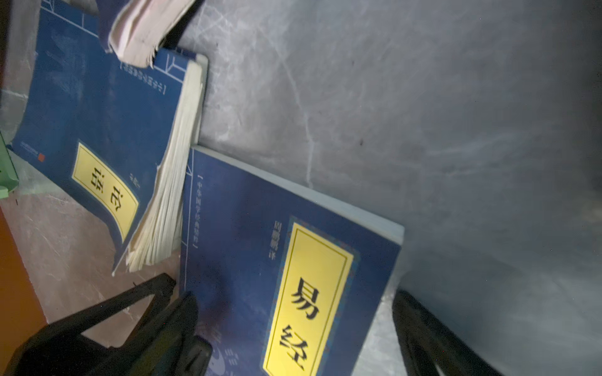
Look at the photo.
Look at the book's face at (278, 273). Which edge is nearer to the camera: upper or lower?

upper

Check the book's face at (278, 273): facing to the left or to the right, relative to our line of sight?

left

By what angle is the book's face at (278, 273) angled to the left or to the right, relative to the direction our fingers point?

left by 32 deg

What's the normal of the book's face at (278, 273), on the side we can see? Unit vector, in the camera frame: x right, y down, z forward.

(-0.48, 0.17, -0.86)

